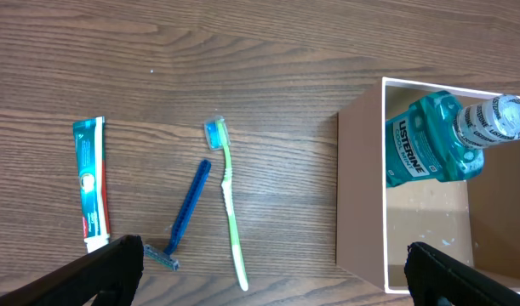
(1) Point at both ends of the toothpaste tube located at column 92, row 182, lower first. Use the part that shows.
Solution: column 98, row 250 and column 86, row 116
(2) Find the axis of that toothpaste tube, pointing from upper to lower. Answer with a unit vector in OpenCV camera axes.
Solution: [0.21, 0.95, -0.22]
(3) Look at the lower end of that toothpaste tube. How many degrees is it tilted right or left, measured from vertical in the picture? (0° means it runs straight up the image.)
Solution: right by 5 degrees
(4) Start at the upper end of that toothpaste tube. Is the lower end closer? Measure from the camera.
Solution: yes
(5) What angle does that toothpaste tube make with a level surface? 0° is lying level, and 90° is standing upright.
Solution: 3 degrees
